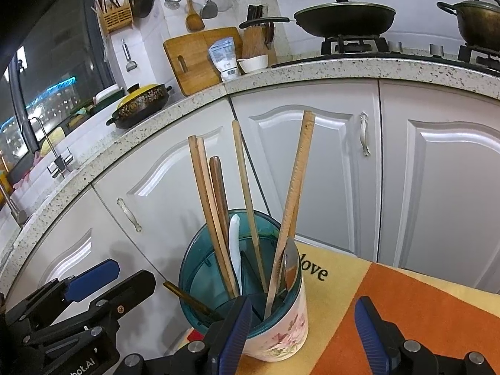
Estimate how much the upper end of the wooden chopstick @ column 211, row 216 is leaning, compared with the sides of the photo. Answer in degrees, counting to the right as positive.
-14
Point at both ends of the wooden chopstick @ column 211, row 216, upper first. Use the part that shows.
column 195, row 134 and column 234, row 297
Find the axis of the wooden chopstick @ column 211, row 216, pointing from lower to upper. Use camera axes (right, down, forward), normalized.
[-0.20, -0.98, -0.05]
